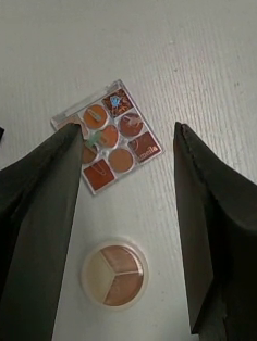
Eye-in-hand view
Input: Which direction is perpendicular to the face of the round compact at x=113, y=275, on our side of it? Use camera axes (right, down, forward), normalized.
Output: [-0.01, -0.07, -1.00]
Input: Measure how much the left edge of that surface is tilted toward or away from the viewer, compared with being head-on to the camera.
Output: Away by 3°
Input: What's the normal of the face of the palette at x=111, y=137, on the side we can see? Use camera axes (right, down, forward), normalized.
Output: [-0.01, -0.08, -1.00]
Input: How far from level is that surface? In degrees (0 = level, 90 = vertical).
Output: 2°
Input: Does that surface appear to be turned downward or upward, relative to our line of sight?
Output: Up
